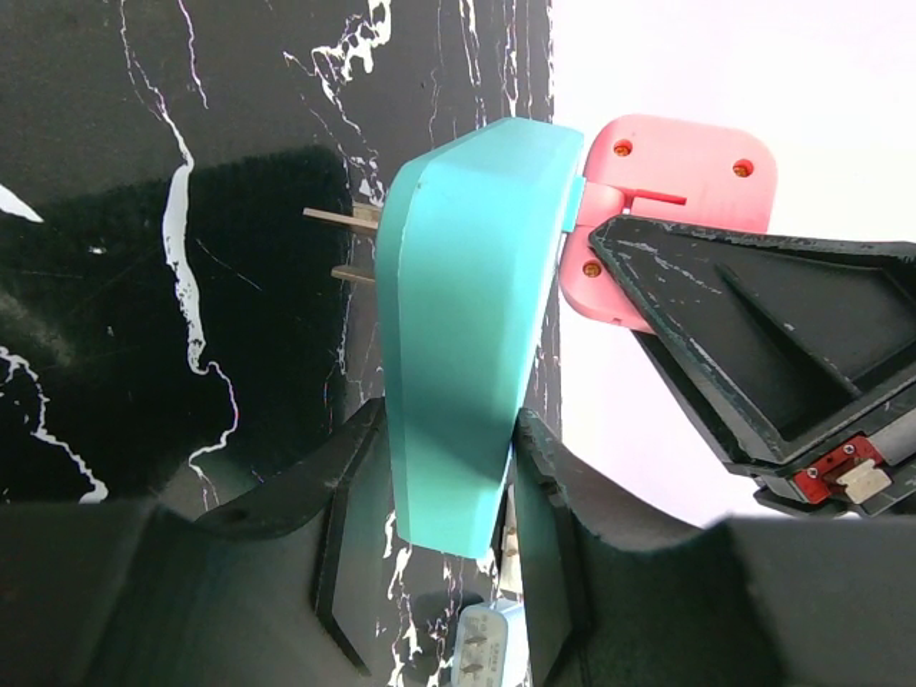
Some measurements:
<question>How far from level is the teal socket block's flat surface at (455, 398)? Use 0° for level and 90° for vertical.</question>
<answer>81 degrees</answer>
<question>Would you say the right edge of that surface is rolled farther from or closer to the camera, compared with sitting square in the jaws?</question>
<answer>Closer</answer>
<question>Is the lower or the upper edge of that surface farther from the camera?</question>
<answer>Lower</answer>
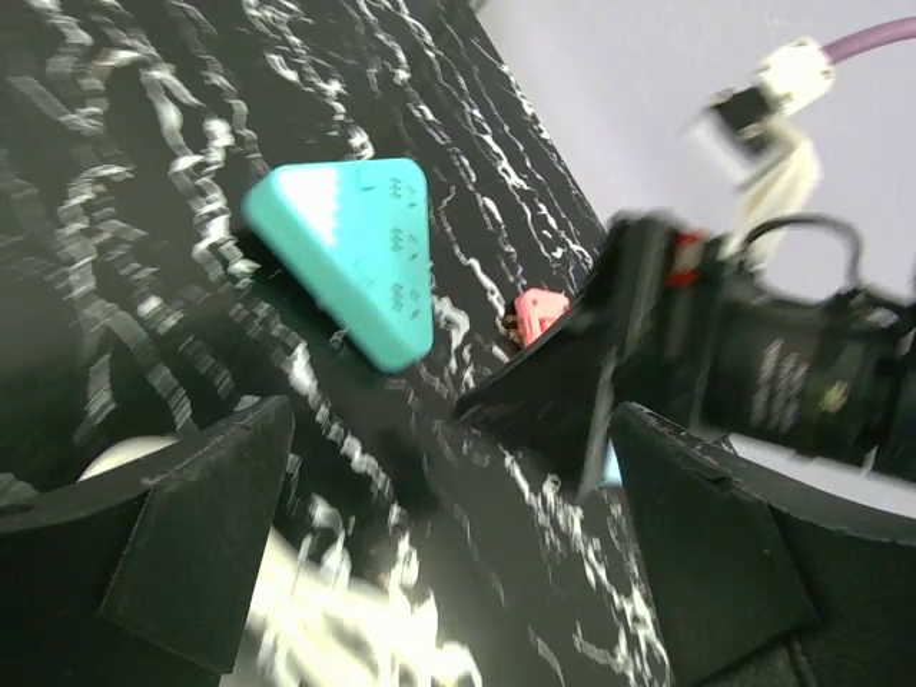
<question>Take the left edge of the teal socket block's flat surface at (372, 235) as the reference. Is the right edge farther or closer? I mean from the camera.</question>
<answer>Farther</answer>
